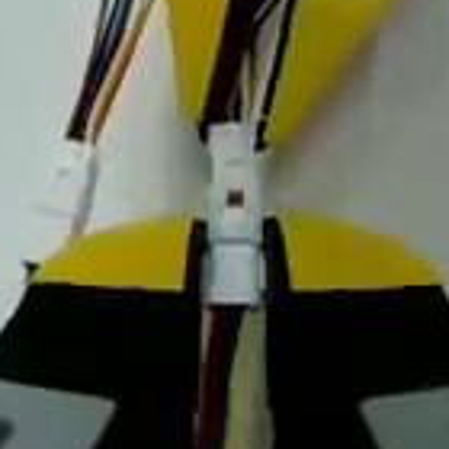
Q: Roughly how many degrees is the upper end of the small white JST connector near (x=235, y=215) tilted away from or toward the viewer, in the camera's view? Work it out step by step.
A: Ends: upper (x=237, y=123); lower (x=234, y=306)
Axis, lower to upper (right, down, forward): x=0.03, y=-0.85, z=0.52
Result: 33° away
